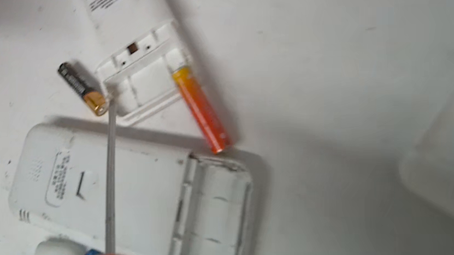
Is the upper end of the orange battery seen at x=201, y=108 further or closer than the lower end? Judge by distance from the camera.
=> further
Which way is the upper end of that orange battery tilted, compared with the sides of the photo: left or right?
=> left
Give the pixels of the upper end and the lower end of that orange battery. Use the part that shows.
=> x=178, y=68 and x=224, y=150
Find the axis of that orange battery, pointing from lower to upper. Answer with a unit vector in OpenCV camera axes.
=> x=-0.49, y=-0.87, z=0.08
